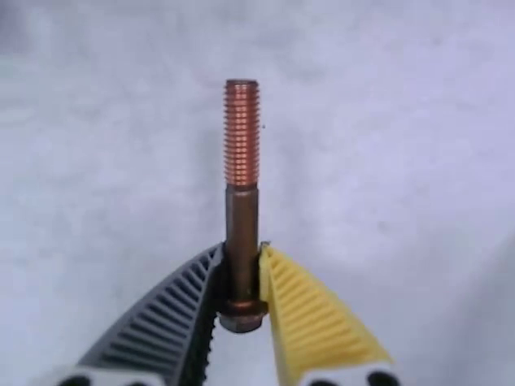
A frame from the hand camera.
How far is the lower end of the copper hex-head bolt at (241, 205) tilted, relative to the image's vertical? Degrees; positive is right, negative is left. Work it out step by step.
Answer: Ends: lower (241, 332); upper (242, 79)
Result: 0
